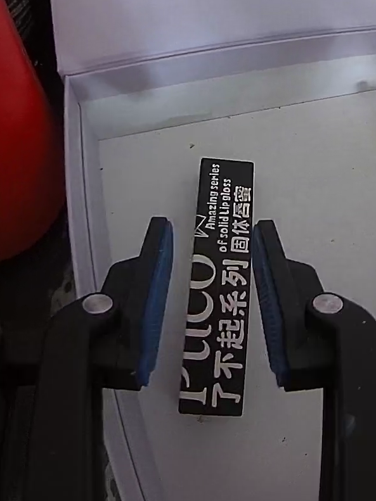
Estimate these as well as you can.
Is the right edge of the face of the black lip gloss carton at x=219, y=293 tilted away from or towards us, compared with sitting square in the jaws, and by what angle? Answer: 1 degree away from us
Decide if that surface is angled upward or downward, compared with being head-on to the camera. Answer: upward
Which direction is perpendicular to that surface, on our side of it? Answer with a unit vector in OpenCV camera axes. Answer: (-0.02, -0.25, -0.97)
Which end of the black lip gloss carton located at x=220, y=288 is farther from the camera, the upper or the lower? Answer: the upper end
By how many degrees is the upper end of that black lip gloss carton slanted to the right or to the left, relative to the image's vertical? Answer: 4 degrees to the right
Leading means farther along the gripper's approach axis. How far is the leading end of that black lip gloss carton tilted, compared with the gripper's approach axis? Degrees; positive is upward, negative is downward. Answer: 42
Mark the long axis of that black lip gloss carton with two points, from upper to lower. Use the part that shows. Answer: x=228, y=158 and x=211, y=416
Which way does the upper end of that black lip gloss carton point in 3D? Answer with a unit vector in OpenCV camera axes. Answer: (0.09, -0.96, 0.25)
